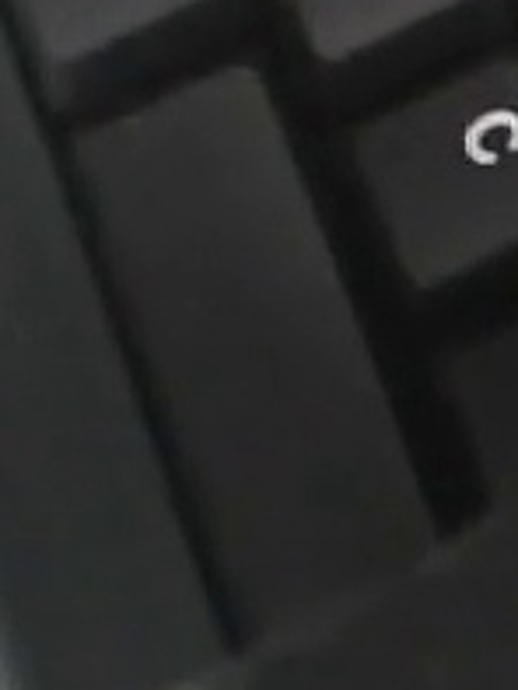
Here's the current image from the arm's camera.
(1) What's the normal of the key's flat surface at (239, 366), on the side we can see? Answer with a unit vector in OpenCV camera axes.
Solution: [-0.46, 0.05, -0.89]
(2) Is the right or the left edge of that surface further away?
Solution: left
